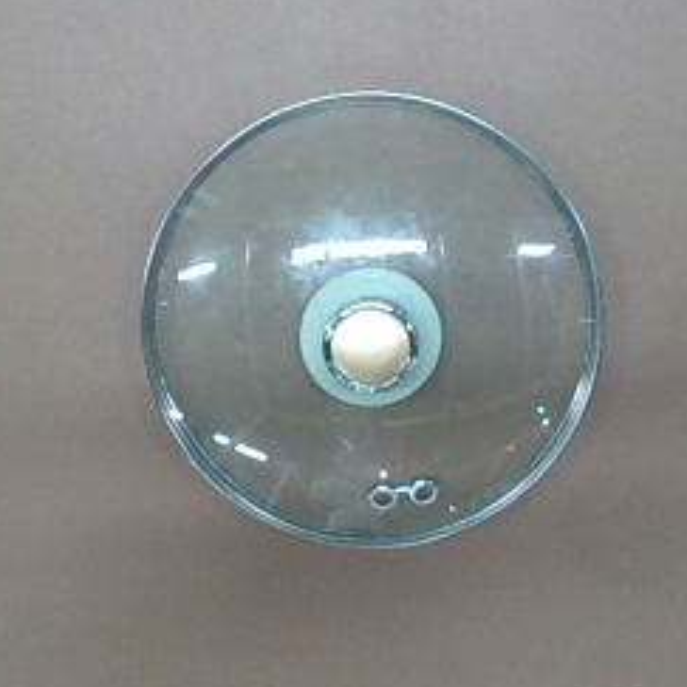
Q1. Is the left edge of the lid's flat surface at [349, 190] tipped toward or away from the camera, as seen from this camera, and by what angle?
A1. 0 deg.

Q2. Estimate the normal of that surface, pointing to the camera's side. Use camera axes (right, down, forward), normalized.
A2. [-0.01, 0.20, -0.98]

